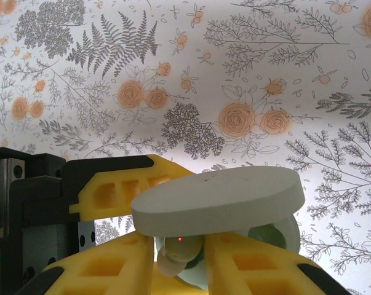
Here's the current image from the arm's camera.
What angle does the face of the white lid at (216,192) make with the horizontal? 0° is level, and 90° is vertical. 77 degrees
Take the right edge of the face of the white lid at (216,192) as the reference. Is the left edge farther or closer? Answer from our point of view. farther
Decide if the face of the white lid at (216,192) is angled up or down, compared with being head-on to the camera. up
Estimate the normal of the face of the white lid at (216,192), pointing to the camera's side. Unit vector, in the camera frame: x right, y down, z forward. [-0.17, -0.98, -0.08]
